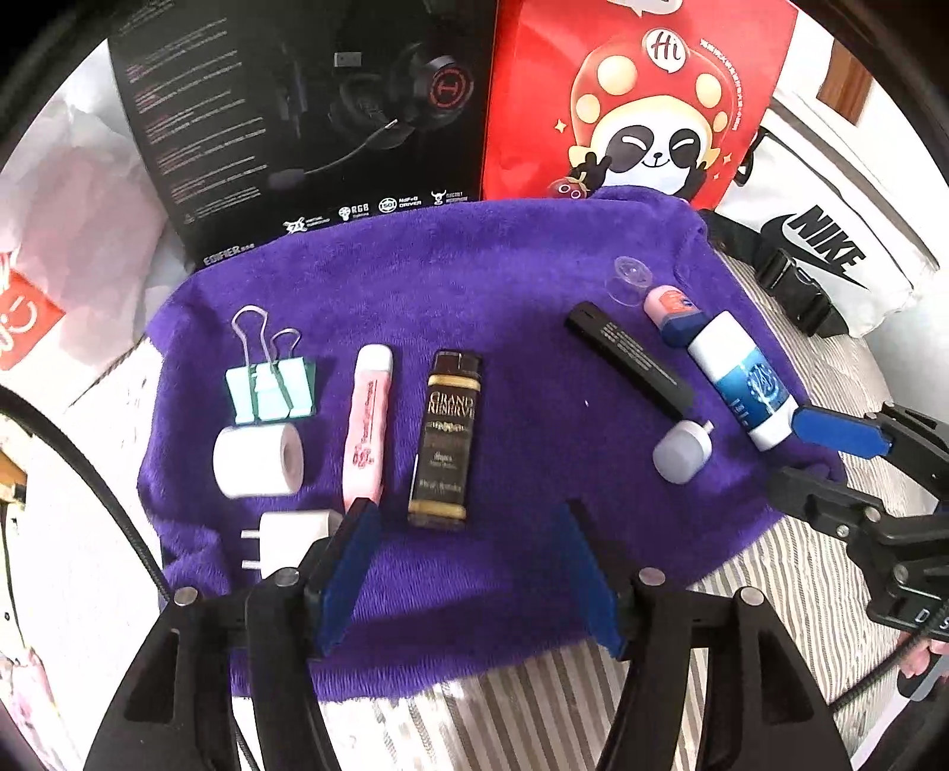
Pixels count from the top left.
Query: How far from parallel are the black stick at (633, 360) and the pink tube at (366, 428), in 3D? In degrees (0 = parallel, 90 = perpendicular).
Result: 46°
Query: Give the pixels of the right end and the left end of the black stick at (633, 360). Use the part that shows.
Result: (691, 415) and (571, 308)
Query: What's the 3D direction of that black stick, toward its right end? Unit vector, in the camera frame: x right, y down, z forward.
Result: (0.71, 0.65, -0.28)
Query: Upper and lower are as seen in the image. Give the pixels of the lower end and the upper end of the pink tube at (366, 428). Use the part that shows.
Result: (357, 513) and (379, 344)
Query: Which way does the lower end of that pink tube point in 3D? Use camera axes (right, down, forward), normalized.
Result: (-0.01, 0.88, -0.48)
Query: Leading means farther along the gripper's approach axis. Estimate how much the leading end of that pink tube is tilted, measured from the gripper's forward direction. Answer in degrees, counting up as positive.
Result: 50
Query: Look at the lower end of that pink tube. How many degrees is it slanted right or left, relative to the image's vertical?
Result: 7° left
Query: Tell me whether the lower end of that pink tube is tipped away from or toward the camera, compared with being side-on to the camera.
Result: toward
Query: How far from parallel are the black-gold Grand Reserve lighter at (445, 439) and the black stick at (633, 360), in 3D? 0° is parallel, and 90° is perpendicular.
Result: 51°
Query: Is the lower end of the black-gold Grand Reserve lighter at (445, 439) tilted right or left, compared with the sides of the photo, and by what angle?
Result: 8° left
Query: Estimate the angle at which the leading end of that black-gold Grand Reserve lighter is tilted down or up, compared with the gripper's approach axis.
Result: 50° up
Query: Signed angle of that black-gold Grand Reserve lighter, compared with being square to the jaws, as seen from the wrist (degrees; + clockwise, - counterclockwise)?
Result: 8
